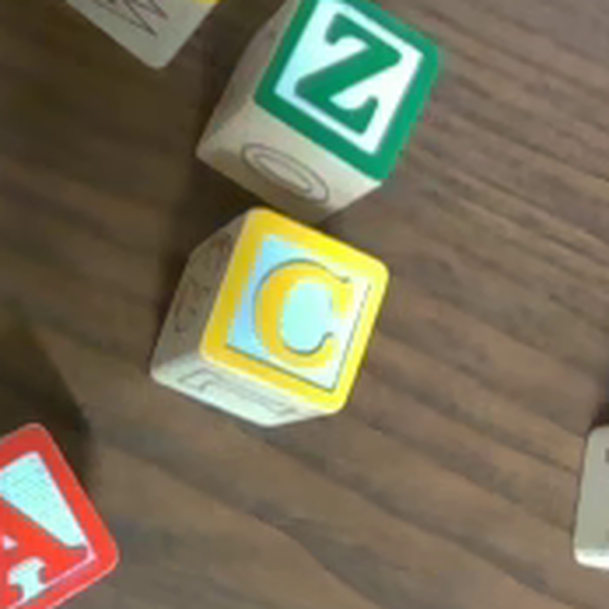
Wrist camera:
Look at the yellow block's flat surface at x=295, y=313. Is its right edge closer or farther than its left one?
farther

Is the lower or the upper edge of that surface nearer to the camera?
lower

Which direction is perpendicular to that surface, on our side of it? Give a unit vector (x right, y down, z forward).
(0.40, -0.18, -0.90)

